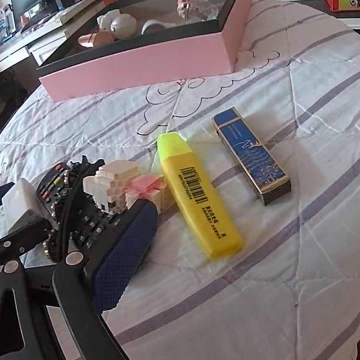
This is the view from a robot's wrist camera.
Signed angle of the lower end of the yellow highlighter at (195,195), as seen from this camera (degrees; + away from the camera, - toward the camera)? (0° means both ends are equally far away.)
-37
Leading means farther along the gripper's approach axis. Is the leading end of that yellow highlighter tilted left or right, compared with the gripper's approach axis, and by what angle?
35 degrees left
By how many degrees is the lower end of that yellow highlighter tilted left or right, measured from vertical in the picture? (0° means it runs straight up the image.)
26 degrees right
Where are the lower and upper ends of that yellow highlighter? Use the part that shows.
(227,256) and (166,132)
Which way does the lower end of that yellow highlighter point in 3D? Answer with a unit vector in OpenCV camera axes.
(0.31, 0.71, -0.63)
